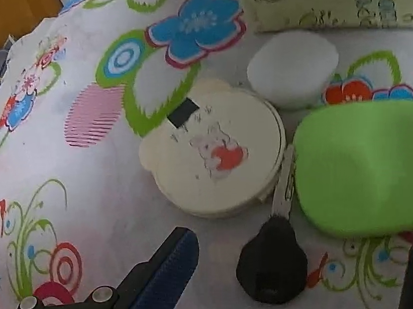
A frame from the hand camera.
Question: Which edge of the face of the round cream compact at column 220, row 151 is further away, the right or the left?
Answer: left

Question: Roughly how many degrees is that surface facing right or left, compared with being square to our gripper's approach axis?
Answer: 0 deg

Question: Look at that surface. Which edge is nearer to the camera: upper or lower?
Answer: lower

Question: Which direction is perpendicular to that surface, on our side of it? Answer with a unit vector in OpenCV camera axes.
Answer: (-0.31, -0.46, -0.83)

